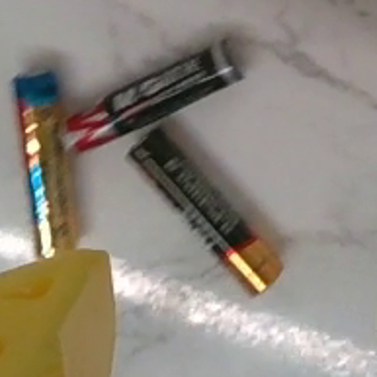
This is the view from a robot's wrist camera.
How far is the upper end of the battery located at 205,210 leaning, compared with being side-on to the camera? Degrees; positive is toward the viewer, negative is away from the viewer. 10
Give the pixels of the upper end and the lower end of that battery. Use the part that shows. 143,139 and 270,283
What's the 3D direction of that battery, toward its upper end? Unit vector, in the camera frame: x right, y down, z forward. x=-0.67, y=-0.73, z=-0.14
